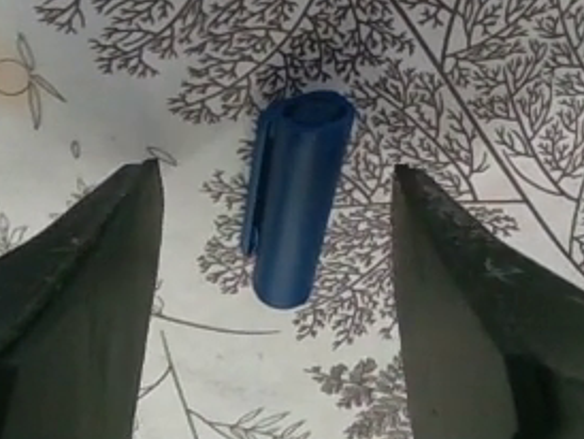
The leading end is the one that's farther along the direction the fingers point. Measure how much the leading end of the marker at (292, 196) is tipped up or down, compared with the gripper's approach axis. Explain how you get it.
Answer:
Ends: upper (309, 87); lower (274, 307)
Axis, lower to upper (right, down, forward): x=0.12, y=-0.73, z=-0.67
Fingers: x=0.00, y=-0.86, z=0.51
Result: up by 73 degrees
